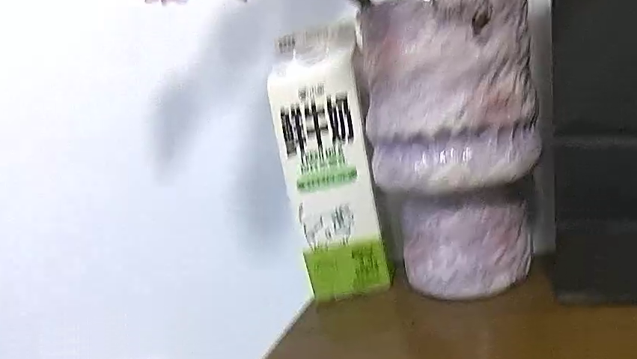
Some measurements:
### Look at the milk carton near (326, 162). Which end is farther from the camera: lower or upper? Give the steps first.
Ends: lower (351, 295); upper (310, 29)
Axis, upper to lower (right, down, forward): x=0.21, y=0.96, z=0.18
Result: lower

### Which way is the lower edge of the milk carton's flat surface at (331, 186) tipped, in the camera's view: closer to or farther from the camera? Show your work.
Normal (right, down, forward): x=-0.22, y=0.24, z=-0.95
Result: farther

